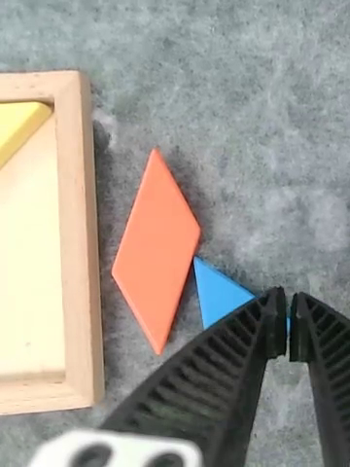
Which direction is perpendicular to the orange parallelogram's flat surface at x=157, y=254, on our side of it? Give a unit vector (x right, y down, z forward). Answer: x=-0.14, y=-0.01, z=-0.99
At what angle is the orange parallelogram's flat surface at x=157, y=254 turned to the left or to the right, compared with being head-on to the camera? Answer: 10° to the left
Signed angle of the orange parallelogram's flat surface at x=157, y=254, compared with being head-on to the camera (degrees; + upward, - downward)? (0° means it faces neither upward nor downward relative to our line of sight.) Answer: -2
